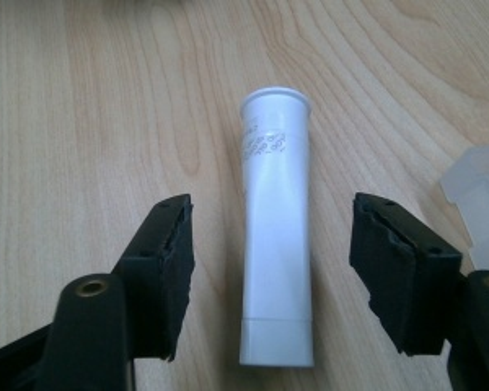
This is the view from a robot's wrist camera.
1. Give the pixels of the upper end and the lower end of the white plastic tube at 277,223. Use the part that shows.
276,87 and 278,366
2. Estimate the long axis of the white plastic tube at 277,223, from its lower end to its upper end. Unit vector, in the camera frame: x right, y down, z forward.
(0.03, -0.93, 0.37)
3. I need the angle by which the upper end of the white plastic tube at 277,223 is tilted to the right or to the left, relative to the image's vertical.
0 degrees.
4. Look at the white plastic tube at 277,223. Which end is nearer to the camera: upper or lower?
The lower end.
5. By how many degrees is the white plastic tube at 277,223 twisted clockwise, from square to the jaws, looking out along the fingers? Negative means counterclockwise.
2
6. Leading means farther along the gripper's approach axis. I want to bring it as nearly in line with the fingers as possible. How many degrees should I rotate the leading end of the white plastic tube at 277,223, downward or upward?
Turn it 50 degrees downward.
